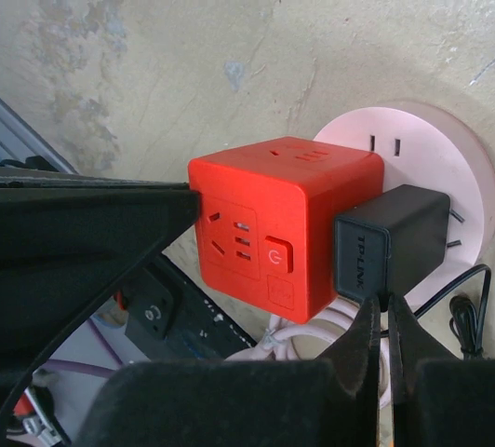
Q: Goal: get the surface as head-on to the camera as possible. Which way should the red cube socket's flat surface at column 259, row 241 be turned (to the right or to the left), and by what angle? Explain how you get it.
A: Normal (right, down, forward): [-0.68, 0.31, -0.67]
Result: turn it 44° to the right
